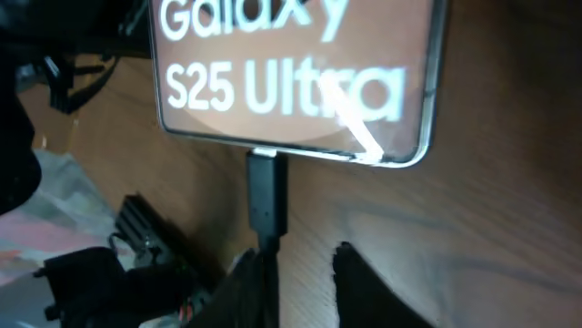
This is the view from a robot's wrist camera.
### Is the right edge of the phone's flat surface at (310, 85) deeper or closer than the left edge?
closer

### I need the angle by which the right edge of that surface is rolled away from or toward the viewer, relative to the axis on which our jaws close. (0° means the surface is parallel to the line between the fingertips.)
toward by 25°

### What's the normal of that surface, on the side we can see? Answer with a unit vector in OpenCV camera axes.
[-0.41, 0.21, -0.89]

